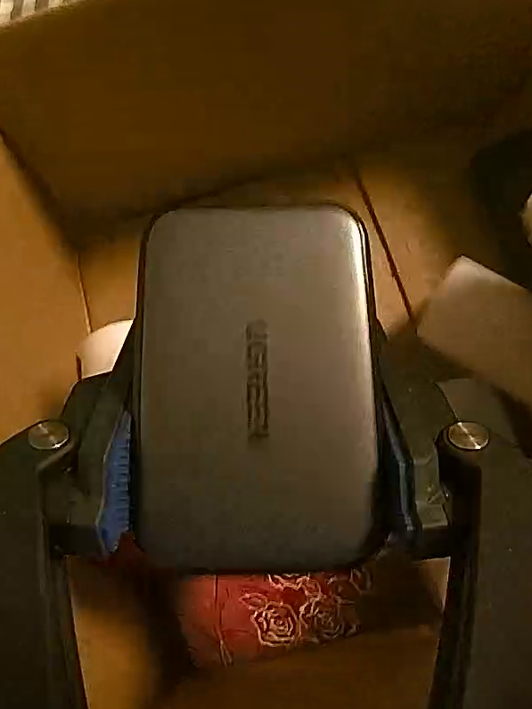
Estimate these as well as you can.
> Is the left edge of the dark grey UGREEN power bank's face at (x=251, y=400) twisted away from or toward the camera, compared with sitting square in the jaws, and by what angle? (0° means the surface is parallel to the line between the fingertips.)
Away by 3 degrees.
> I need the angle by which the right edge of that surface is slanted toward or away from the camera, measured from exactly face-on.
Toward by 3 degrees.
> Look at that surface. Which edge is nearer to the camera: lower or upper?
Lower.
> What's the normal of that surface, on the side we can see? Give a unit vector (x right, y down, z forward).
x=-0.02, y=-0.24, z=-0.97
